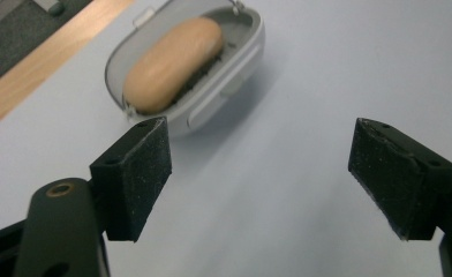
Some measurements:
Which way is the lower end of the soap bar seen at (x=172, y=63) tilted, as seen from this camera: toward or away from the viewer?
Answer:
toward
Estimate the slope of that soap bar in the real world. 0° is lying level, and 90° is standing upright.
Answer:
0 deg
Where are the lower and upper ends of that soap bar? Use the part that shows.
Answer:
(x=133, y=107) and (x=212, y=18)
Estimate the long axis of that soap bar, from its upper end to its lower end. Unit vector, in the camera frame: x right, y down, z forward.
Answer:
x=-0.59, y=0.79, z=-0.18
